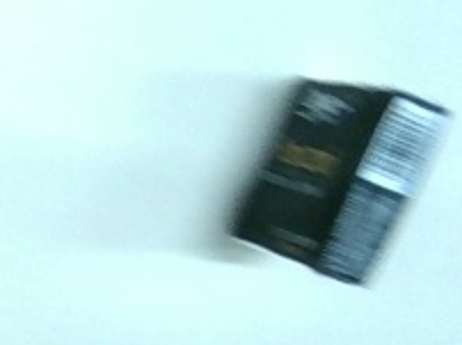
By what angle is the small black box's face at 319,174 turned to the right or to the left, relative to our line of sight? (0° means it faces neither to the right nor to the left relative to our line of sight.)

44° to the left

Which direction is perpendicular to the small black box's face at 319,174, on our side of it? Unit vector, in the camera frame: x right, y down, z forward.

[-0.71, -0.29, -0.64]

